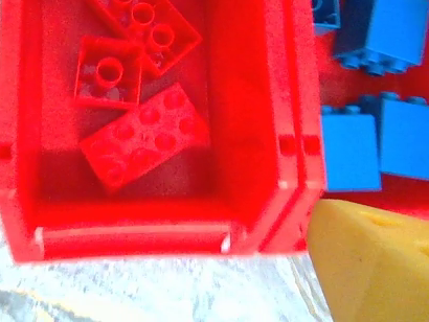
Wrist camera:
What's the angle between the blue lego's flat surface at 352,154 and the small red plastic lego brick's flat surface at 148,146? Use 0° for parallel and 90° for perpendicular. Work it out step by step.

Normal (right, down, forward): x=0.34, y=0.05, z=-0.94
Other normal: x=0.30, y=-0.04, z=-0.95
Result: 5°.

